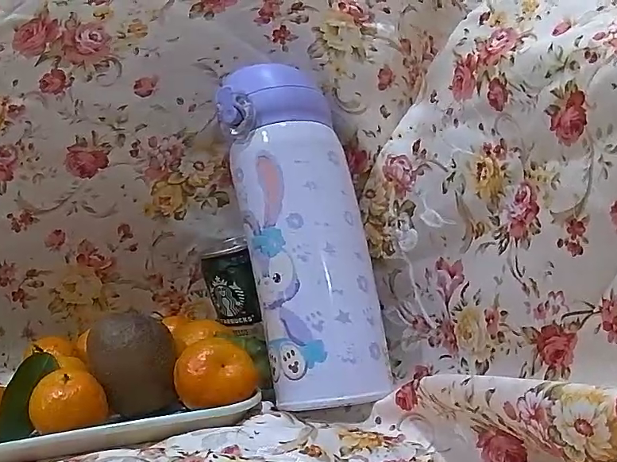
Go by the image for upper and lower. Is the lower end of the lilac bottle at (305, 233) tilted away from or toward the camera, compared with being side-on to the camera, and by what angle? toward by 14 degrees
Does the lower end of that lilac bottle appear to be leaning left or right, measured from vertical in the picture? right
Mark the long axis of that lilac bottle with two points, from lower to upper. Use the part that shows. (338, 408) and (259, 63)
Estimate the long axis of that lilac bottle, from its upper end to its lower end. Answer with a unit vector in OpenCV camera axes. (0.19, 0.96, -0.23)
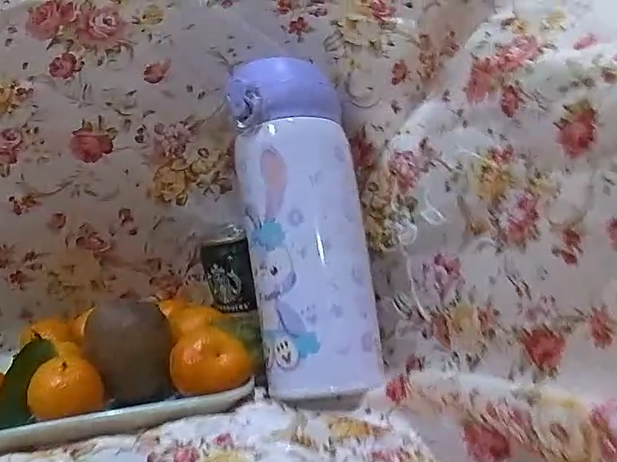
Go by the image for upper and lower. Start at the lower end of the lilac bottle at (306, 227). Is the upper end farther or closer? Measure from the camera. farther
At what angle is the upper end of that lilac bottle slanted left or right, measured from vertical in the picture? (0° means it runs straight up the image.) left by 8 degrees
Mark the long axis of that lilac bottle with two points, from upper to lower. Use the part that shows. (279, 56) and (325, 403)
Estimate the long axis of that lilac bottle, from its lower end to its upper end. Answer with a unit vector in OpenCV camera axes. (-0.11, -0.98, 0.18)
